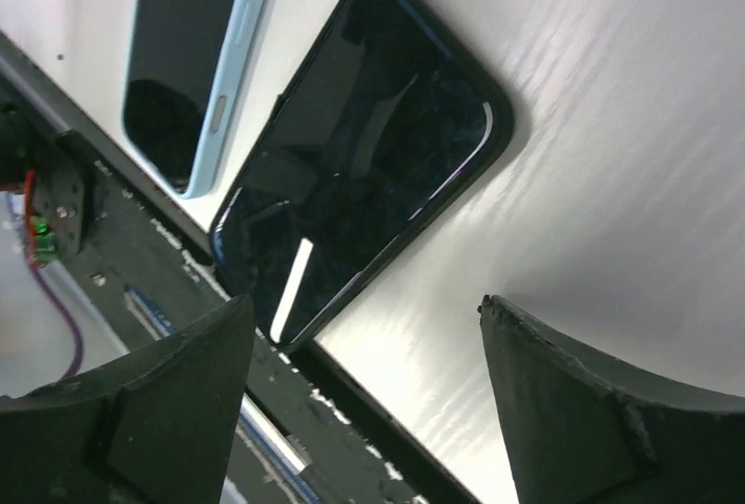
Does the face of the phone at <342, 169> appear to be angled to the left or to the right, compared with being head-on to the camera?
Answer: left
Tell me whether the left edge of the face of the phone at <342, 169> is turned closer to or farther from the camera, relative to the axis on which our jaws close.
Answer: farther
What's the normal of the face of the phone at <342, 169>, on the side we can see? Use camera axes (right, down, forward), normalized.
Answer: x=-0.55, y=0.20, z=-0.81
